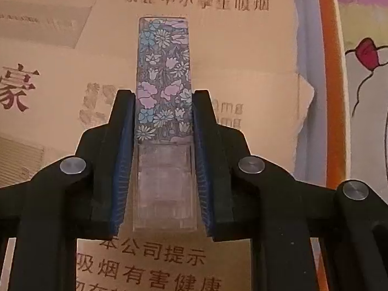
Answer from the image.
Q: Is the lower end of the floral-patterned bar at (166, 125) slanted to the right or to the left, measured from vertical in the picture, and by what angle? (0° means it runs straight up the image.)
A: to the right by 1°
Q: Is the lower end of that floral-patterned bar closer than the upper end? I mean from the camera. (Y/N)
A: Y
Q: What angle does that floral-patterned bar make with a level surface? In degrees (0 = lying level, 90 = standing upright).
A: 1°
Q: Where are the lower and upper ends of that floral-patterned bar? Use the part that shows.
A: (167, 232) and (164, 16)
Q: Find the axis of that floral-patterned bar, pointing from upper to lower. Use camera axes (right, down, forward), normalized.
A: x=0.05, y=0.97, z=-0.23
